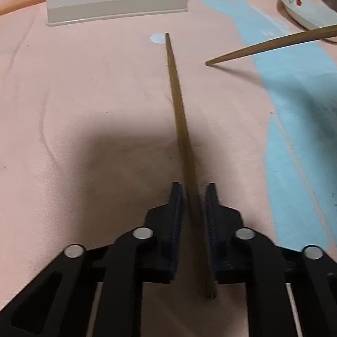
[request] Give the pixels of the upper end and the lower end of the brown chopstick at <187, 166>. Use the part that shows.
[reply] <167, 33> and <210, 298>
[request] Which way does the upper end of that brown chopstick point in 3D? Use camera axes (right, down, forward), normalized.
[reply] x=-0.10, y=-0.89, z=0.45
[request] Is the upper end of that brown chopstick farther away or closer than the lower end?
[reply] Farther away.
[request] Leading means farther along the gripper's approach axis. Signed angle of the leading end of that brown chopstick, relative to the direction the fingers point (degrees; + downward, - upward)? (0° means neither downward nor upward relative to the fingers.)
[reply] -40
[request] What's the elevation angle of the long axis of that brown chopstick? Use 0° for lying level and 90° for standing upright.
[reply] 0 degrees.
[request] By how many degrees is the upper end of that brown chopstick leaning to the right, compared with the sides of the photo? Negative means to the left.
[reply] -9
